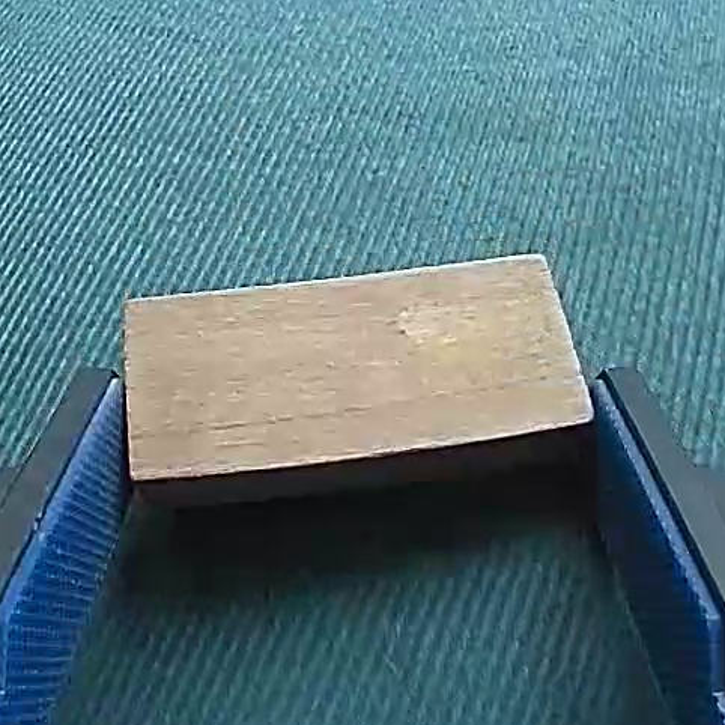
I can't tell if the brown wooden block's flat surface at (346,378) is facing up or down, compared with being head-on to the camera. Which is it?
Up.
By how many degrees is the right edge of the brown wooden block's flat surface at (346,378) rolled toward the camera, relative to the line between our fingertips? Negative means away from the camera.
2
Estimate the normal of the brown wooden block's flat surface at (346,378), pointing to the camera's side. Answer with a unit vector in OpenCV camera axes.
[-0.04, -0.50, -0.87]
